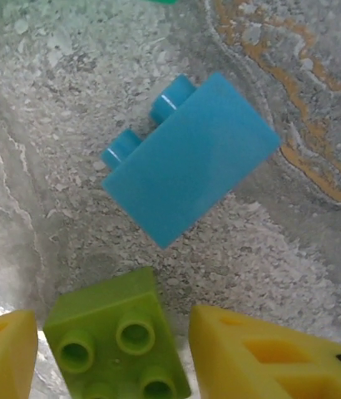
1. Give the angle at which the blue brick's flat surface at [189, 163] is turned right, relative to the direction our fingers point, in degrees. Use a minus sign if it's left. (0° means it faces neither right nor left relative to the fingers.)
-4
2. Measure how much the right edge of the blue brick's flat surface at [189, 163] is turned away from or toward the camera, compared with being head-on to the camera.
10 degrees away
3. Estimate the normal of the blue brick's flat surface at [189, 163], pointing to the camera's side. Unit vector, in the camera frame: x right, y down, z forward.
[0.11, 0.12, -0.99]
